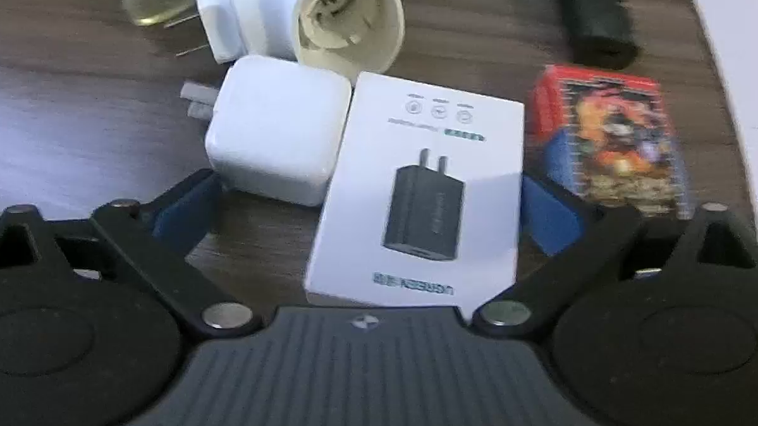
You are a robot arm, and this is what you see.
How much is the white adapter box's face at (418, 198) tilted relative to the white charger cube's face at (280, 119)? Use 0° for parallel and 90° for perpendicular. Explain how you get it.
Normal (right, down, forward): [0.06, -0.34, -0.94]
Other normal: [0.07, -0.23, -0.97]
Result: 7°.
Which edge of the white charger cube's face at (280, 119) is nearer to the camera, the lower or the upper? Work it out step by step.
Normal (right, down, forward): [0.07, -0.23, -0.97]
Result: The lower edge.
